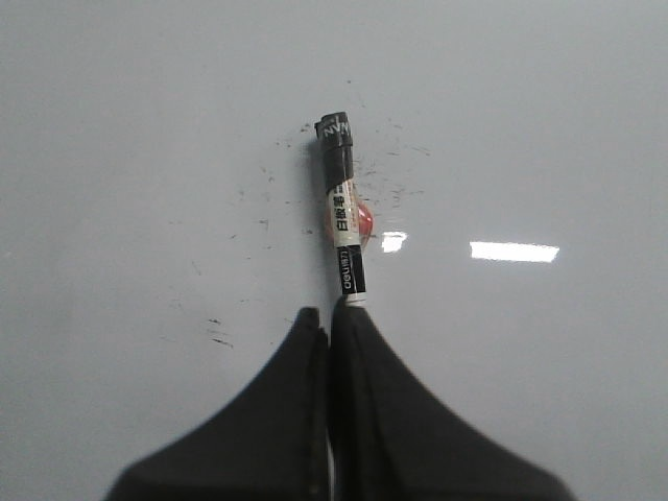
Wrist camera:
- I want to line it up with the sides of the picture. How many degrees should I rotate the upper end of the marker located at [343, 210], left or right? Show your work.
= Ends: upper [333, 113]; lower [354, 306]
Result: Turn it 6 deg right
